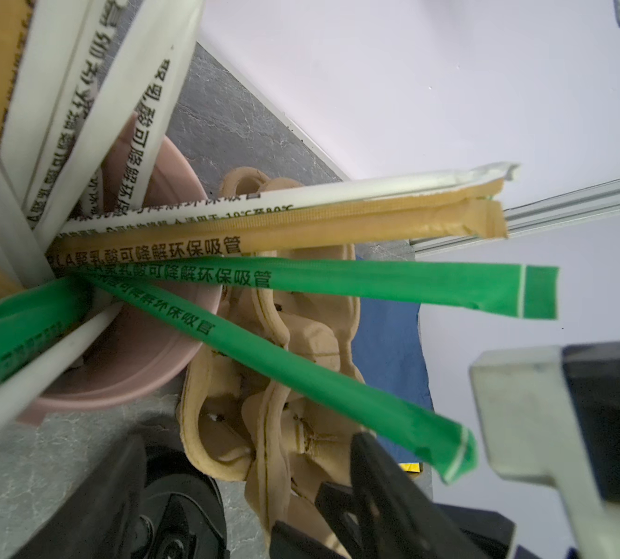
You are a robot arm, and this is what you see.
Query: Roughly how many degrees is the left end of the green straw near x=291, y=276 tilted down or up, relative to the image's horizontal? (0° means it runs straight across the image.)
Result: Up by 3 degrees
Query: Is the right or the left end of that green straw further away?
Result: Left
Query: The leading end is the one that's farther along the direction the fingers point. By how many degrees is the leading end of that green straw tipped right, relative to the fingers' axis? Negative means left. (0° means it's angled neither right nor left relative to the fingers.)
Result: -71
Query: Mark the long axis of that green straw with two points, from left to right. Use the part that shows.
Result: x=81, y=266 and x=558, y=288
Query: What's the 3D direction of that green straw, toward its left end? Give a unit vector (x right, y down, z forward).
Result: x=-0.99, y=-0.04, z=0.12
